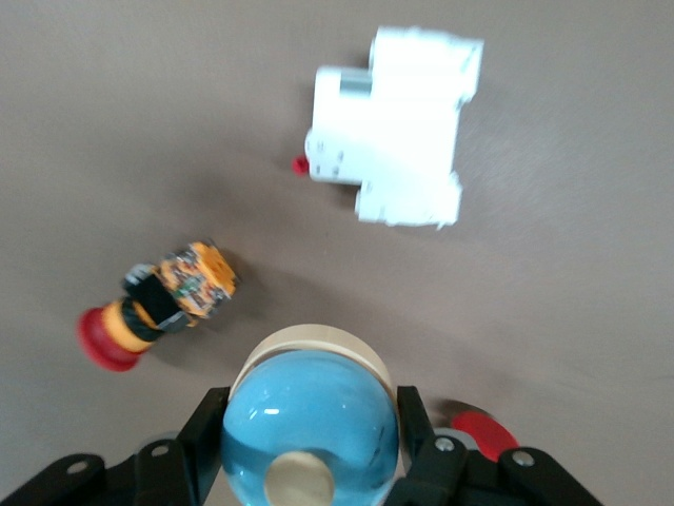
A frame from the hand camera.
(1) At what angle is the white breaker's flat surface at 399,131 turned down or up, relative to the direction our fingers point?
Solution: 6° down
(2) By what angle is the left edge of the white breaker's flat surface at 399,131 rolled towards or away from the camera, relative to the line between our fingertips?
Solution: 4° away from the camera
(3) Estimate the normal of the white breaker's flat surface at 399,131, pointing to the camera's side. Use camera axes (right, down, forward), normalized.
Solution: [-0.07, 0.22, -0.97]
